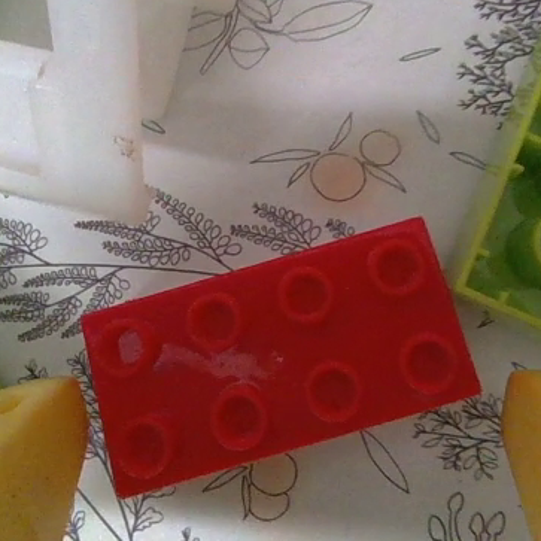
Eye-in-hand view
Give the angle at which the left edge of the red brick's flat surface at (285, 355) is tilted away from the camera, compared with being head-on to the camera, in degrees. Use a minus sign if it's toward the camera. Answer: 2
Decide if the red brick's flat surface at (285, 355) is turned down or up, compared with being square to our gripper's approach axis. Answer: Up
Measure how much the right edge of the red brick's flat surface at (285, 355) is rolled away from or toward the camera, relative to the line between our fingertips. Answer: 1 deg toward
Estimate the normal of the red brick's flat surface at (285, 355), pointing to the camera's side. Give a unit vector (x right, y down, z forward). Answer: x=-0.05, y=0.01, z=-1.00
